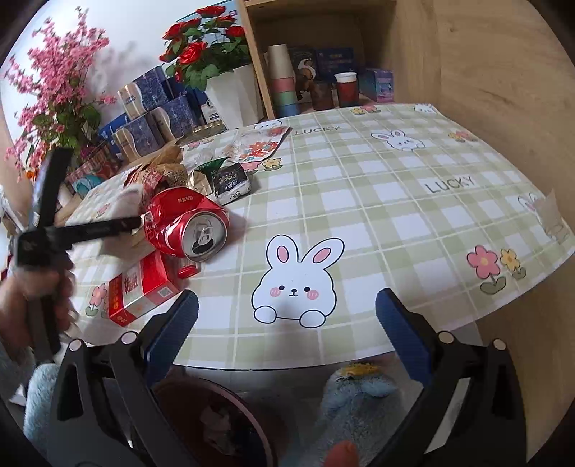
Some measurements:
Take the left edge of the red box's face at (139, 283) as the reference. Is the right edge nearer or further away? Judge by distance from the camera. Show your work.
Normal (right, down, forward): (-0.17, -0.67, -0.72)
Result: nearer
